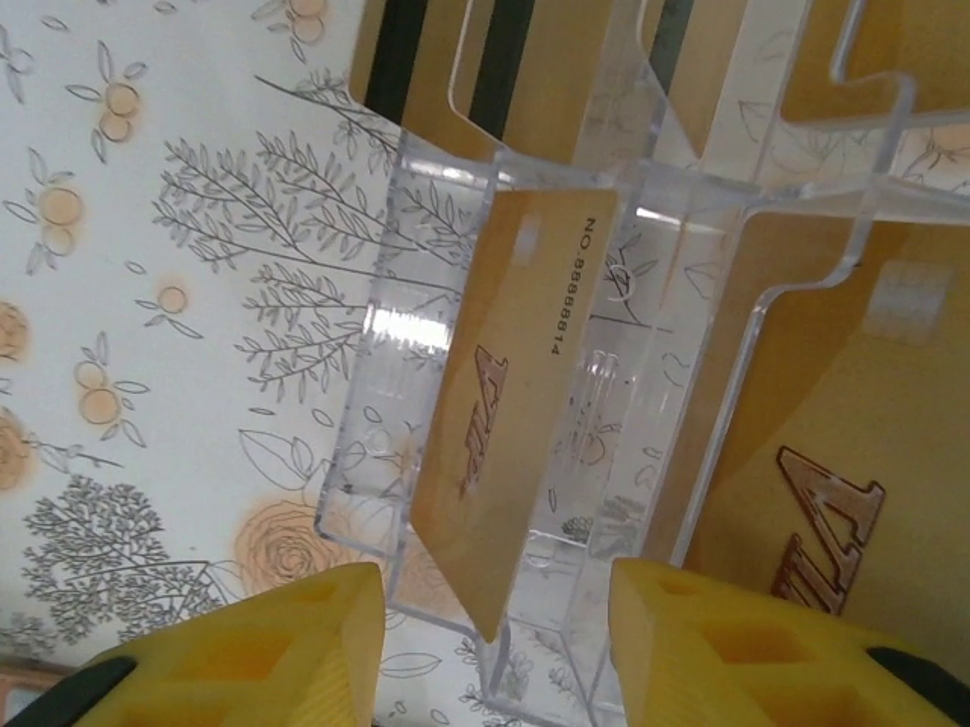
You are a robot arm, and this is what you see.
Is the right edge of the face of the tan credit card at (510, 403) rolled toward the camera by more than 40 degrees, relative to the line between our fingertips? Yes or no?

Yes

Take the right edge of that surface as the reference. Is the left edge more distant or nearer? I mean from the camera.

More distant

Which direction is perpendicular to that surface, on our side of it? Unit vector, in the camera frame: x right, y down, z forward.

x=-0.87, y=-0.15, z=-0.48

